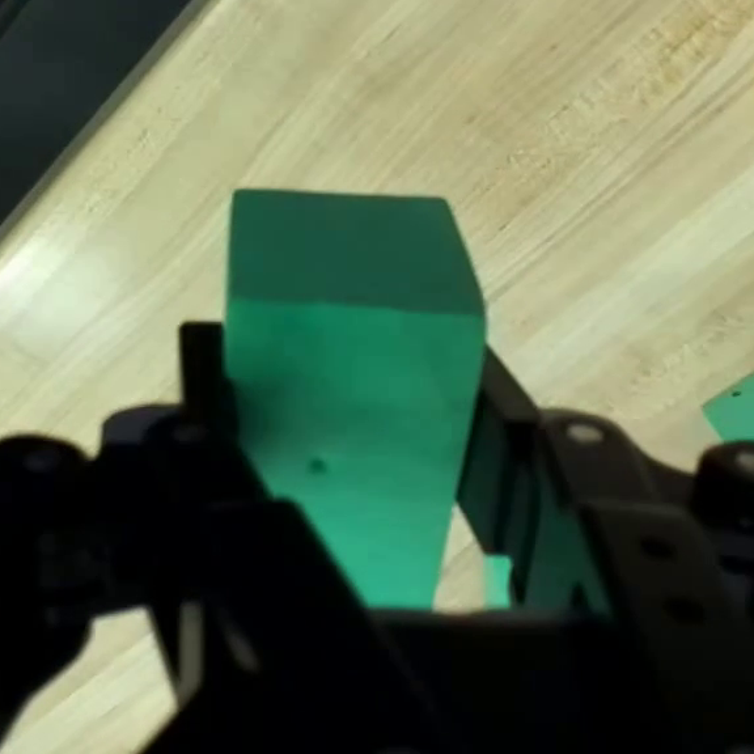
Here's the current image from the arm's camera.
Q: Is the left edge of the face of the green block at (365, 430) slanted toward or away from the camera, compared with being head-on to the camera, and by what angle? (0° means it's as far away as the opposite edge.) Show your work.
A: Normal (right, down, forward): x=0.12, y=0.46, z=-0.88
Result: 7 deg toward the camera.
